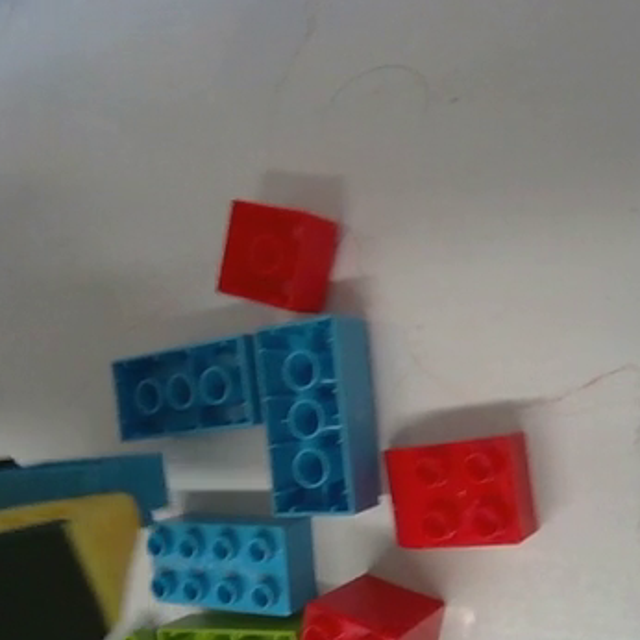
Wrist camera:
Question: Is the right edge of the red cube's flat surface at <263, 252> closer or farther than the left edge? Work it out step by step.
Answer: Normal (right, down, forward): [-0.48, 0.07, -0.87]
Result: closer

